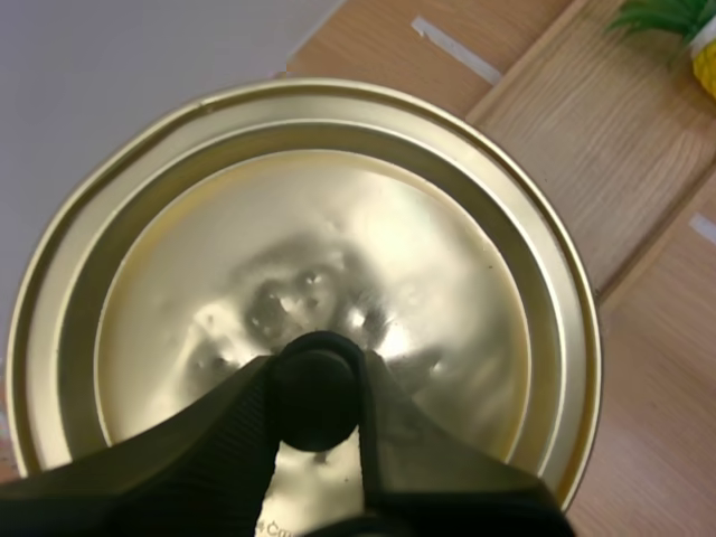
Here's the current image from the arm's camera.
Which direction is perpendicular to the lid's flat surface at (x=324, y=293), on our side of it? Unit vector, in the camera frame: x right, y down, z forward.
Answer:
(0.04, 0.01, -1.00)
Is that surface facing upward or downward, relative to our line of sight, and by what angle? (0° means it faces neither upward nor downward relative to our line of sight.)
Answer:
Down by 4 degrees.
